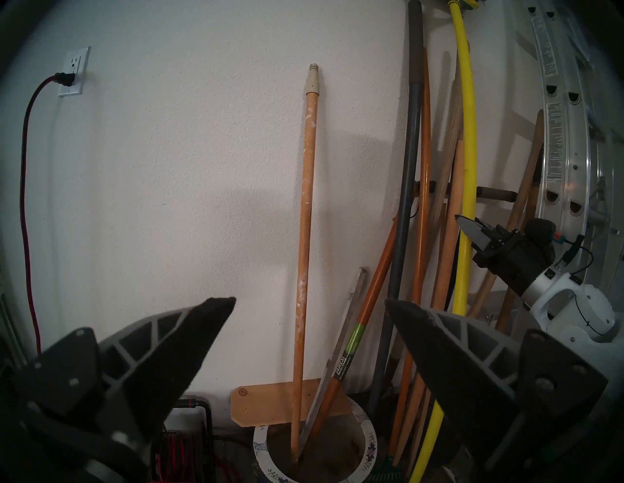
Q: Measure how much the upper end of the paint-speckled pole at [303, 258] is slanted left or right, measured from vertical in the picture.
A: Right by 3 degrees.
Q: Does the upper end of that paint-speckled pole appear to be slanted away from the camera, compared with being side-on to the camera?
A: Nope.
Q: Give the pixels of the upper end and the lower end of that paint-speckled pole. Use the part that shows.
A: [314, 63] and [294, 463]
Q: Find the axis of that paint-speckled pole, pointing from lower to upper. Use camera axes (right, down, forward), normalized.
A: [0.05, -0.99, -0.15]
